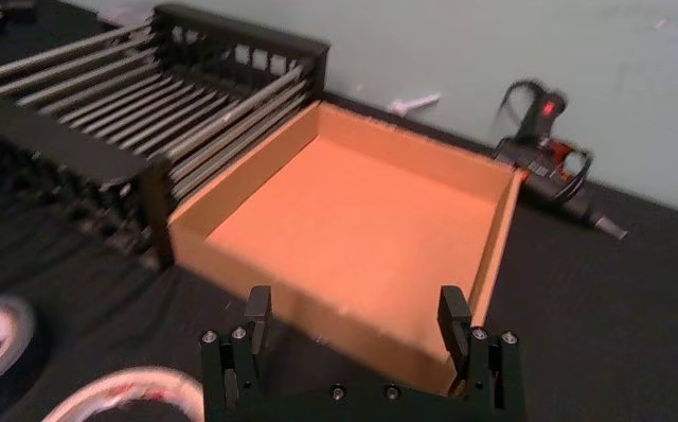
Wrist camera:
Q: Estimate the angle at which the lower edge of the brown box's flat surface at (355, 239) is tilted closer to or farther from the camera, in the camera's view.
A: 44 degrees closer
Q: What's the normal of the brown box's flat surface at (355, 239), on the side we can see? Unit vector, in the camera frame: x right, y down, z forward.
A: (0.09, -0.74, -0.67)
